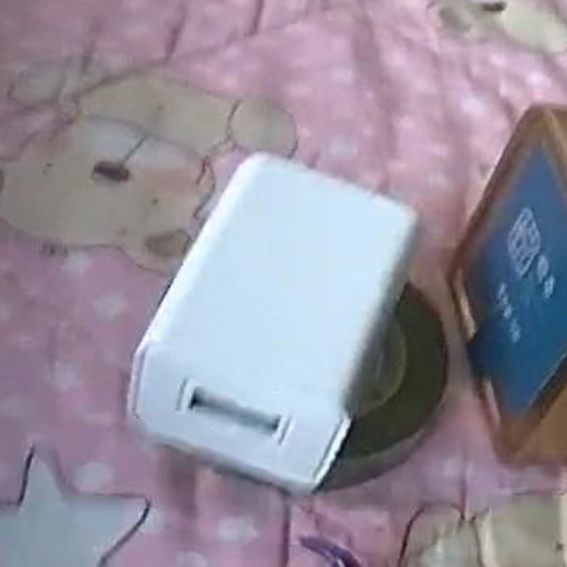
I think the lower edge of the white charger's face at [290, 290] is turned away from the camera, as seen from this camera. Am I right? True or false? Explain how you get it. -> Normal (right, down, forward): x=0.14, y=-0.63, z=-0.76
Result: false
